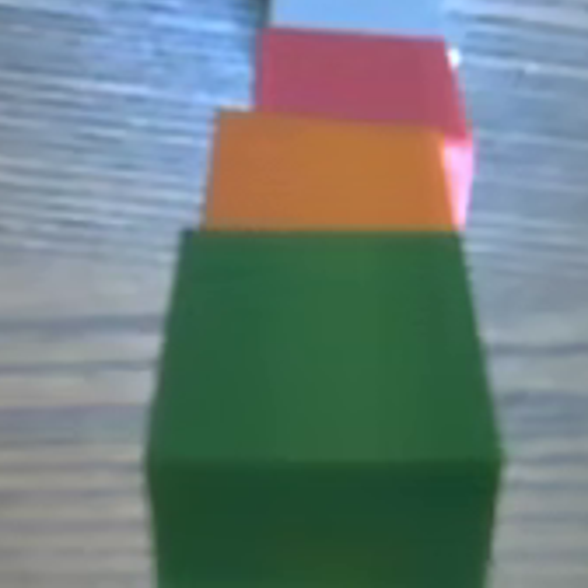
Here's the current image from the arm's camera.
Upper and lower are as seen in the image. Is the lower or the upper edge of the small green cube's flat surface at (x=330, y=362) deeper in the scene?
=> The upper edge
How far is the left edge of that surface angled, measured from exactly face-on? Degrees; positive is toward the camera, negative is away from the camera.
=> 2
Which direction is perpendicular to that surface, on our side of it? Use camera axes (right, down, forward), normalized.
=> x=0.00, y=-0.76, z=-0.66
